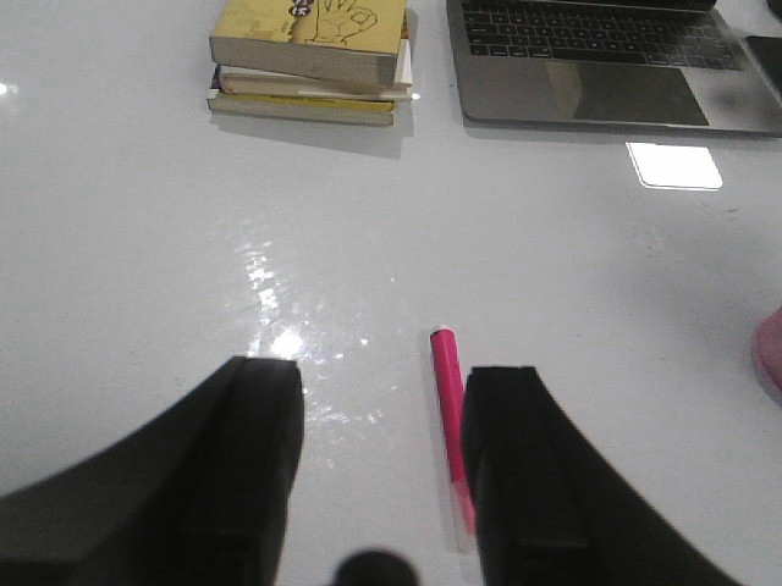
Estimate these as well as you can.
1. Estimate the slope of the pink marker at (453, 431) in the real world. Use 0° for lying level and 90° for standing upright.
8°
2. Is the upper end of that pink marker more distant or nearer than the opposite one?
More distant
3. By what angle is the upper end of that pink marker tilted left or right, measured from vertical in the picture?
Left by 6°
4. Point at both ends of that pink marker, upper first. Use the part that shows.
(442, 326) and (466, 548)
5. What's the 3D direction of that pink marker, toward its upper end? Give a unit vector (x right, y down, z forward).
[-0.05, -0.90, 0.44]
